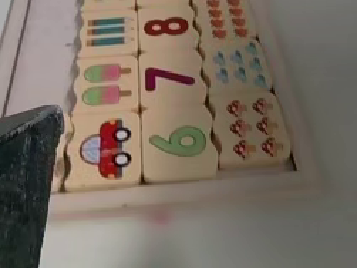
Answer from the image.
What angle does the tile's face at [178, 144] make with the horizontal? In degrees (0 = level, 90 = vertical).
2 deg
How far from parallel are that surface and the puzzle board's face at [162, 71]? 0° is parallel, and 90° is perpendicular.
2 deg
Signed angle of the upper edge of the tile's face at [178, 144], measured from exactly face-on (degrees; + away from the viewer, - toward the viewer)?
41
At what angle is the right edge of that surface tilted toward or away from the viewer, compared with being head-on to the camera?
0 deg
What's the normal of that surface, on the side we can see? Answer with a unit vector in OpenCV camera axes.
[0.00, -0.67, -0.75]
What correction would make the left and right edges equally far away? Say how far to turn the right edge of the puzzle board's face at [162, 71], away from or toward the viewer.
turn it 5 deg away from the viewer
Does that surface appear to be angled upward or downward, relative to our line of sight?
up
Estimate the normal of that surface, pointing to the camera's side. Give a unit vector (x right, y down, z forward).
[-0.04, -0.67, -0.74]
